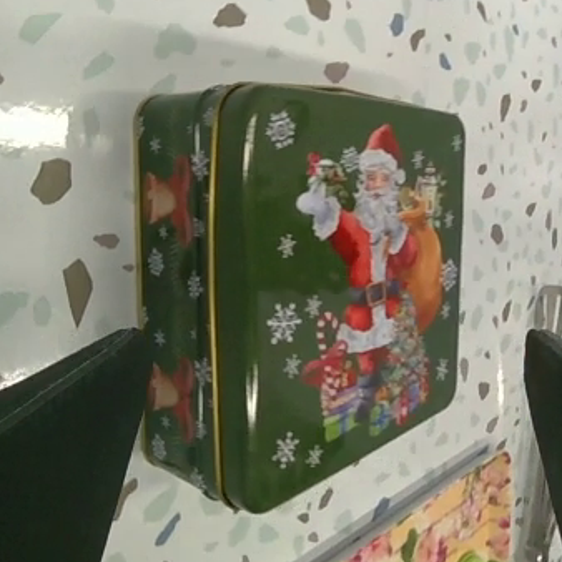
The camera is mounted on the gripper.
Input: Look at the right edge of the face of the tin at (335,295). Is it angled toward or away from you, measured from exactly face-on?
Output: away
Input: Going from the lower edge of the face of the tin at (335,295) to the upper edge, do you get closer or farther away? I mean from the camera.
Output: closer
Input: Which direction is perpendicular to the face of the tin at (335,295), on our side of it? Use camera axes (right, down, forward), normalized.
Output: [0.71, 0.11, -0.69]
